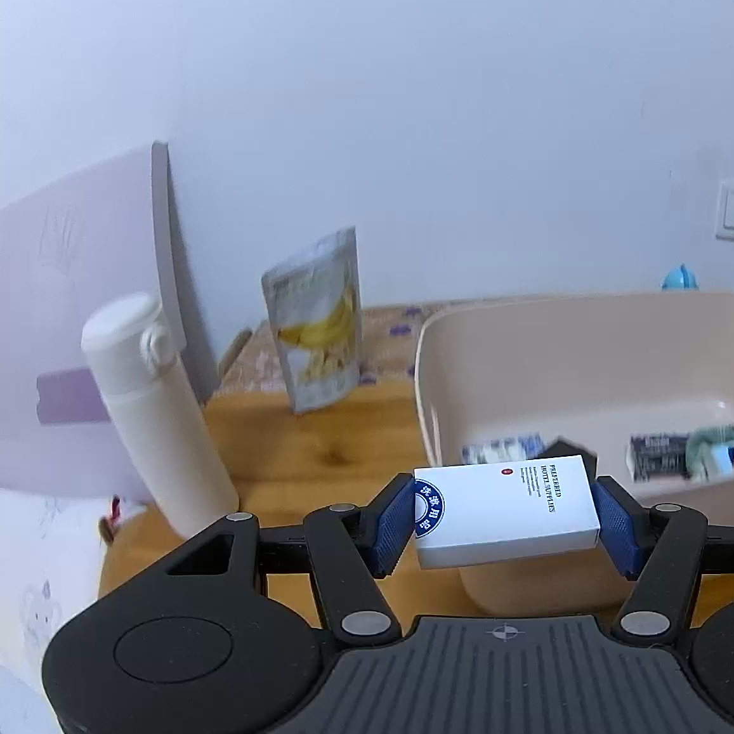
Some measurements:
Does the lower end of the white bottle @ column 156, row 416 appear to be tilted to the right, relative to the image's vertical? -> yes
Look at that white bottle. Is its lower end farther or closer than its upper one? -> farther
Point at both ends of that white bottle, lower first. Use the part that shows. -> column 211, row 526 and column 115, row 300
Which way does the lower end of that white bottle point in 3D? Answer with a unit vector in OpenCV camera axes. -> (0.13, 0.85, 0.51)
